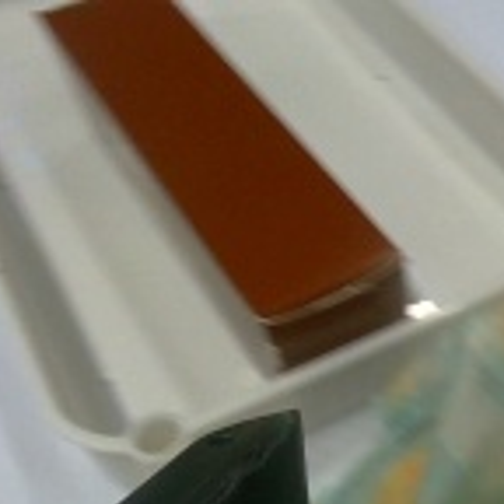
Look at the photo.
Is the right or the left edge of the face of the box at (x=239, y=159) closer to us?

right

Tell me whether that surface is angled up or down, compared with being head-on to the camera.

up

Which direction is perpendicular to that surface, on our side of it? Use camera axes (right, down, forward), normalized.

x=-0.23, y=-0.69, z=-0.69

